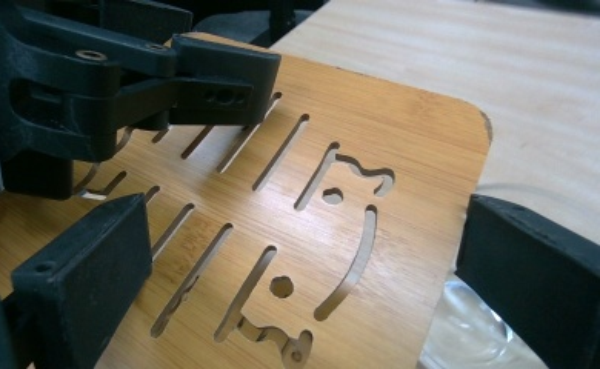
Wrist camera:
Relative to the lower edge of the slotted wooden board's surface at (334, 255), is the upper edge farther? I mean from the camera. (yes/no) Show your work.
Normal (right, down, forward): [-0.08, -0.46, -0.89]
Result: yes
